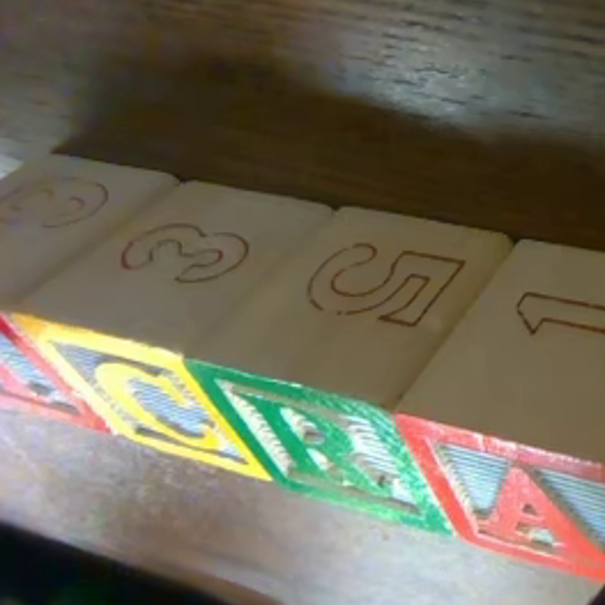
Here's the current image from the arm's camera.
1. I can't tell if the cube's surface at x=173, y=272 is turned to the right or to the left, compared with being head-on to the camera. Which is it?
Left
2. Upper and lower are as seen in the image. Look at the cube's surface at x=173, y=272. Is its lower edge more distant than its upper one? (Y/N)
N
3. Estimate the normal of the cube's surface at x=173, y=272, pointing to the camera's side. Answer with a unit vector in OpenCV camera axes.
[-0.37, -0.69, -0.62]
